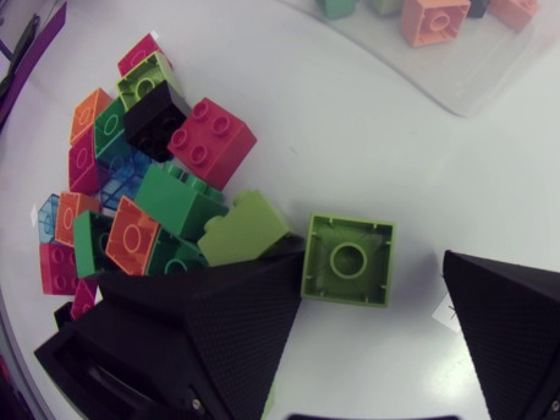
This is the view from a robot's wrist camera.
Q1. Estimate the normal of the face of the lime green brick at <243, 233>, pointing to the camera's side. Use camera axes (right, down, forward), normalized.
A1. [-0.24, -0.17, -0.96]

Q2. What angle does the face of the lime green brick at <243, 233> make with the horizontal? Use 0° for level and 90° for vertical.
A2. 1°

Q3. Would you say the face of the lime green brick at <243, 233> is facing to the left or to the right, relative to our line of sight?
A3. to the left

